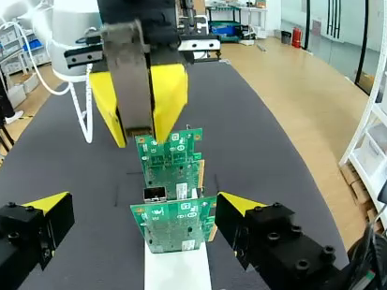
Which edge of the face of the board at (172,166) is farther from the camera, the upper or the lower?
Lower.
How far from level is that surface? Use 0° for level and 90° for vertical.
90 degrees.
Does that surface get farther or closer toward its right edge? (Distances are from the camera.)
Farther.
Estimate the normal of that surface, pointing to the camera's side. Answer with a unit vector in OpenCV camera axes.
[0.19, 0.67, -0.72]
